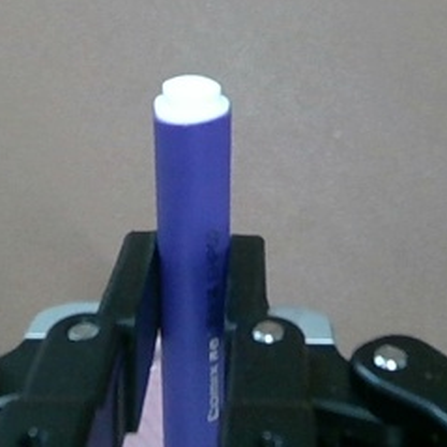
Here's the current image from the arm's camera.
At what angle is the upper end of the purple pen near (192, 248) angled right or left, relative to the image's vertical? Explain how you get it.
Ends: upper (192, 75); lower (192, 446)
Result: 0°
